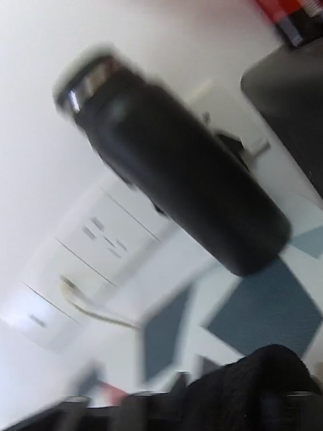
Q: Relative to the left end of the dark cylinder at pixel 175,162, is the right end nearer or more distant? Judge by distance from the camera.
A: more distant
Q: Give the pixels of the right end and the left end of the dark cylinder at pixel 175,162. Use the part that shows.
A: 273,259 and 74,74
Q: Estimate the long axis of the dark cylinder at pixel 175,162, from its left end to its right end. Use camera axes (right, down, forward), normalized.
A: [0.73, 0.64, 0.23]
